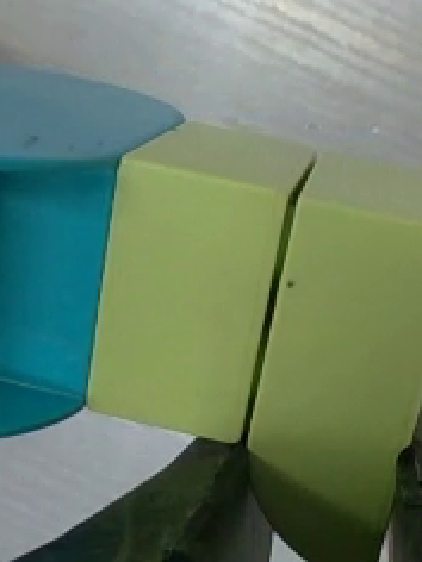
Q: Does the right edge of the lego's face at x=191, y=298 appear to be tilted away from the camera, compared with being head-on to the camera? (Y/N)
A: N
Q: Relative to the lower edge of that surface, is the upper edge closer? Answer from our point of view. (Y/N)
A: Y
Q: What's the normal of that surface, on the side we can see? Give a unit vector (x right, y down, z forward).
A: (-0.14, 0.28, -0.95)
